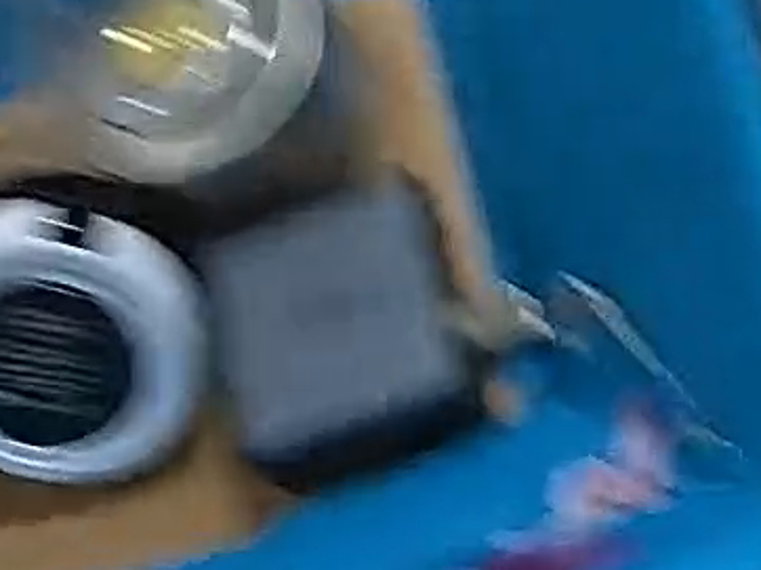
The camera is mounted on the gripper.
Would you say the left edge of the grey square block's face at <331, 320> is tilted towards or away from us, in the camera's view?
away
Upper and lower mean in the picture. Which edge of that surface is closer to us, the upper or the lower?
lower
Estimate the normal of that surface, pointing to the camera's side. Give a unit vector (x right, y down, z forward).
[-0.27, -0.30, -0.91]
